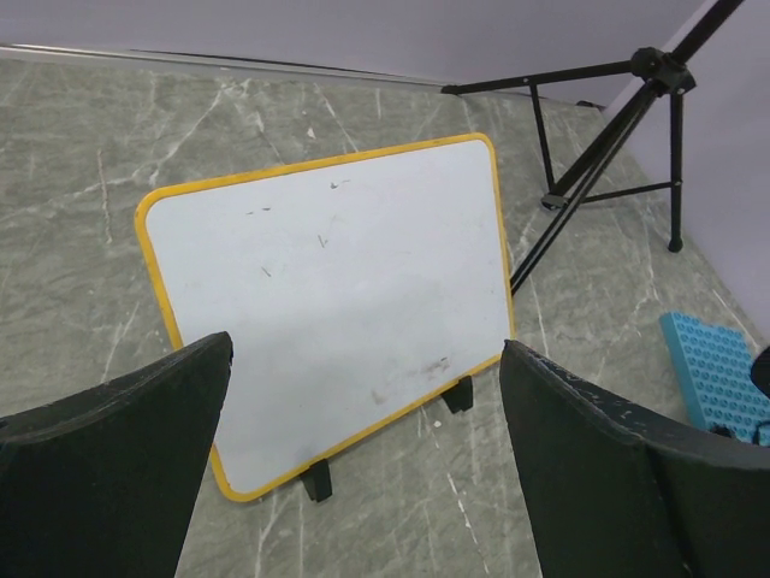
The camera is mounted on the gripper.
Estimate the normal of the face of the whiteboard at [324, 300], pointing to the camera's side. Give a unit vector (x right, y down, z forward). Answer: [0.59, 0.11, -0.80]
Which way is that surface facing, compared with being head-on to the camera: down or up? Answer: Down.
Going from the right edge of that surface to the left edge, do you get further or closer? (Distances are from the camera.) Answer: Closer.
